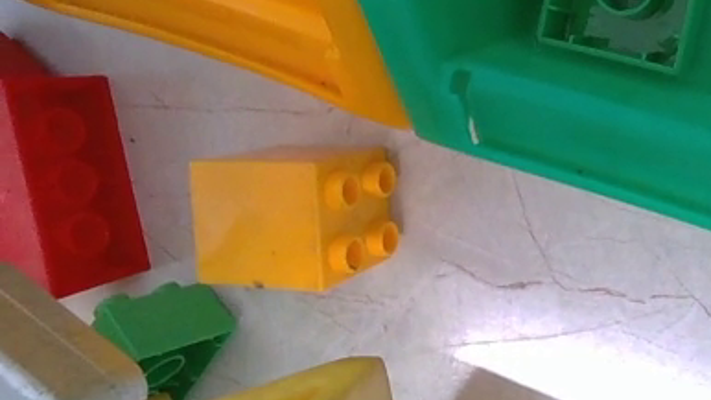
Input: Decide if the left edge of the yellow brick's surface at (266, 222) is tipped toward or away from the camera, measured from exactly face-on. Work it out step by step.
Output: Normal (right, down, forward): [-0.55, 0.17, -0.82]
Result: Away from the camera.
